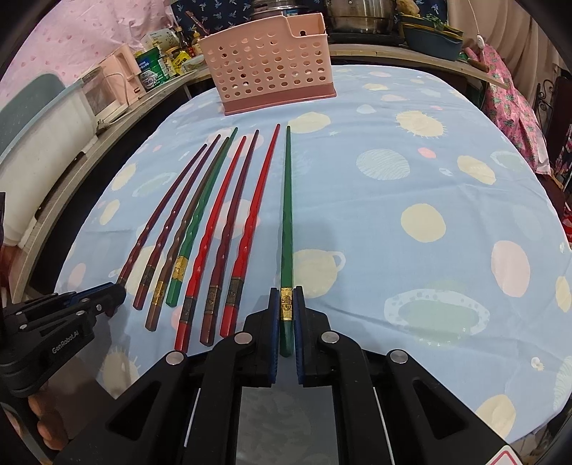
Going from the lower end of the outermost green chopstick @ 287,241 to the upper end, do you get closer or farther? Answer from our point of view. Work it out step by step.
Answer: Ends: upper 288,126; lower 286,357
Axis, lower to upper (right, down, forward): x=0.01, y=-0.79, z=0.61
Result: farther
